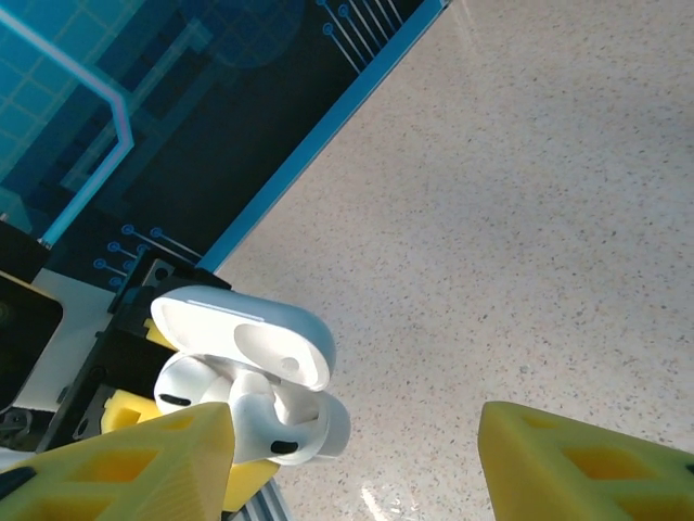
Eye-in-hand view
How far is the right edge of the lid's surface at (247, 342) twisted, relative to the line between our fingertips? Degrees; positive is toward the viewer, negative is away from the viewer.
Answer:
23
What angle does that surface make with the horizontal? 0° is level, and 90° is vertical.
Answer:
52°
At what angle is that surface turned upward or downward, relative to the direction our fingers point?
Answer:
down by 3°
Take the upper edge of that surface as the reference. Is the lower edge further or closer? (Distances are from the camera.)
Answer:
further
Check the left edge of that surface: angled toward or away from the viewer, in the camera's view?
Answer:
away
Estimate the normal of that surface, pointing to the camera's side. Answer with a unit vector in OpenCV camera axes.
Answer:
[-0.39, 0.45, -0.80]
